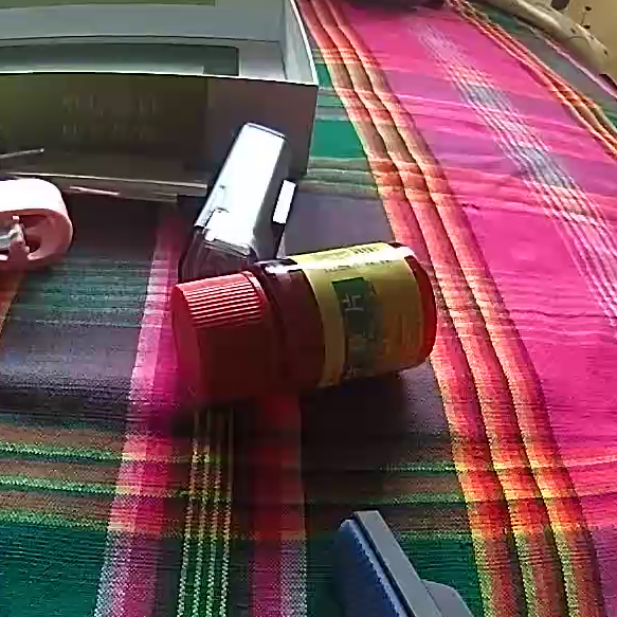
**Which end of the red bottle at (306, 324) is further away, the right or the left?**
the right end

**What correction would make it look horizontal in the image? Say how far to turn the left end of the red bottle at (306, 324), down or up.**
turn it 10 deg up

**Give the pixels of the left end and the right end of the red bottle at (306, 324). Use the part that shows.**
(175, 346) and (435, 302)

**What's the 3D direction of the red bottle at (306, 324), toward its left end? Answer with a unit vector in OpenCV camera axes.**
[-0.94, 0.16, -0.31]

